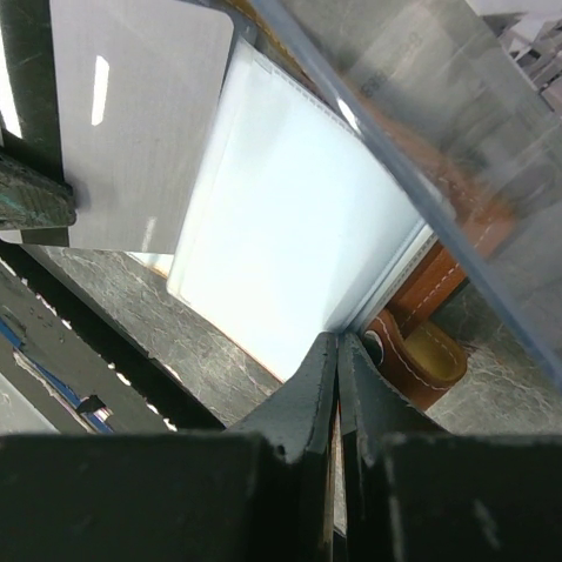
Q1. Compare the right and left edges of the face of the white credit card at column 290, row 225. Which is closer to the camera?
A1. the right edge

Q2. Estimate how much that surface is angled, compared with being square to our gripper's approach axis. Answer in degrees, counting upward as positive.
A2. 19

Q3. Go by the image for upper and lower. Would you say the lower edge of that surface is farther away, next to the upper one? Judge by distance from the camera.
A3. yes

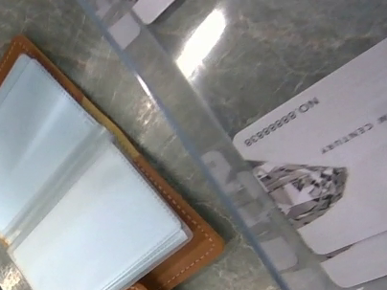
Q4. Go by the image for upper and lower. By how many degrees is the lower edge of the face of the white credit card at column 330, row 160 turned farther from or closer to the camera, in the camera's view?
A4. farther from the camera by 2 deg

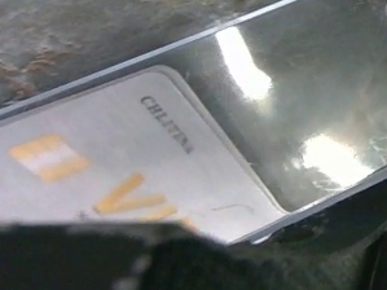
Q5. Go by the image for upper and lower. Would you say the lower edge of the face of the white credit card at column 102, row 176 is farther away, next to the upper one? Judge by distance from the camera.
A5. yes

